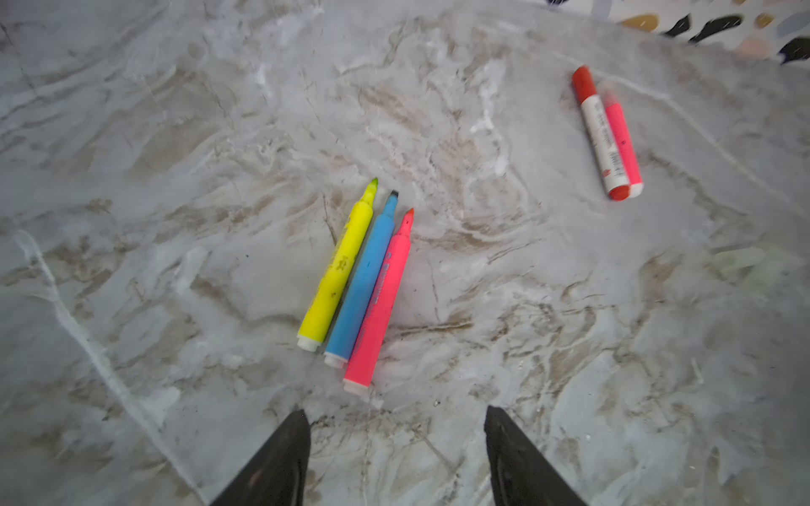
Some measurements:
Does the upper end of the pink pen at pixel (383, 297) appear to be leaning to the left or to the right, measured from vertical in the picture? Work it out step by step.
Ends: upper (411, 208); lower (353, 393)
Result: To the right

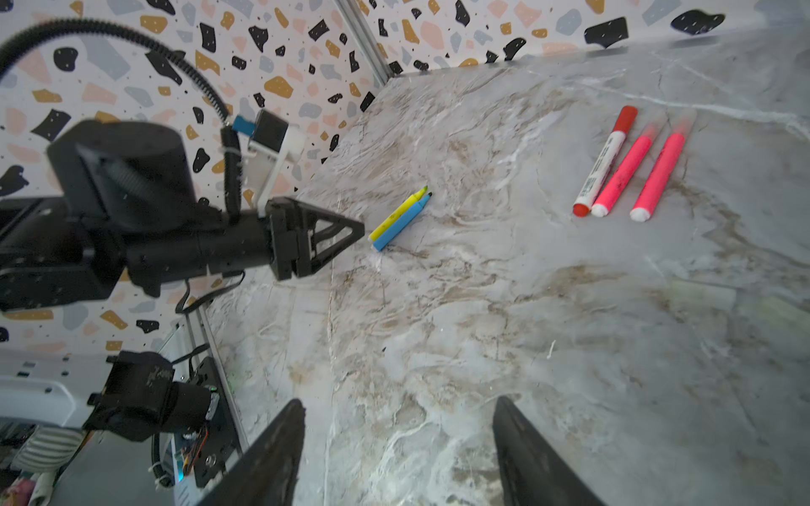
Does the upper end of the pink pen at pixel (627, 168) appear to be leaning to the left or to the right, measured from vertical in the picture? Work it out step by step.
Ends: upper (664, 110); lower (596, 216)
Result: To the right

